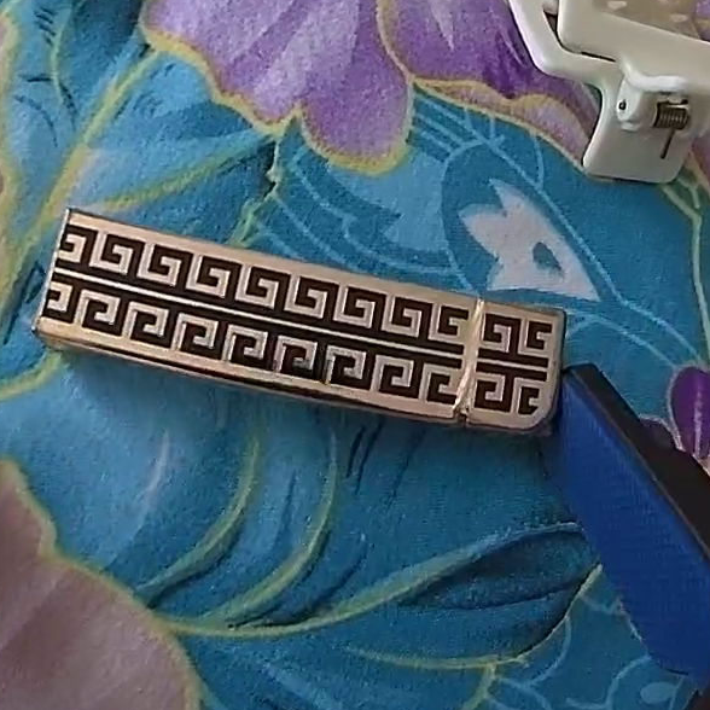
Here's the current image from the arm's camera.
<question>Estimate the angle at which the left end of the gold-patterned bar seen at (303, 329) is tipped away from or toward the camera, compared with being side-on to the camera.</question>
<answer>6 deg toward.</answer>
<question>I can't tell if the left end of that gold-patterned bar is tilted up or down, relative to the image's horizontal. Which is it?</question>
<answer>Up.</answer>
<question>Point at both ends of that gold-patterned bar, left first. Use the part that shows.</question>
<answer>(49, 263) and (558, 382)</answer>
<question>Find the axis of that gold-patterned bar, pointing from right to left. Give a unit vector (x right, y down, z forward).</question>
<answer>[-0.96, -0.22, -0.16]</answer>
